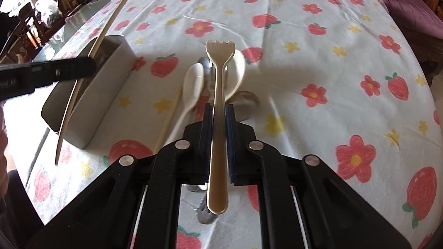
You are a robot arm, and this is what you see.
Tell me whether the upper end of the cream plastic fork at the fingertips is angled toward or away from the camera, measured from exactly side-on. away
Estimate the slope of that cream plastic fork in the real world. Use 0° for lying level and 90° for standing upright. 4°
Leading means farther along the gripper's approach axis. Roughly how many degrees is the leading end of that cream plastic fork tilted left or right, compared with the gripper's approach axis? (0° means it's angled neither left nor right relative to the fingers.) 1° right
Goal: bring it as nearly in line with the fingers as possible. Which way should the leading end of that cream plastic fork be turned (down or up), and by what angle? turn it 27° down
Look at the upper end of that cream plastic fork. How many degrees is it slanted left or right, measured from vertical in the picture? 1° right
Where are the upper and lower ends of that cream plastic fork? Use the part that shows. column 221, row 40 and column 217, row 214
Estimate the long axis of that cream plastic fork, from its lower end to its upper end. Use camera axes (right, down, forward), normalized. [0.01, -0.87, 0.49]
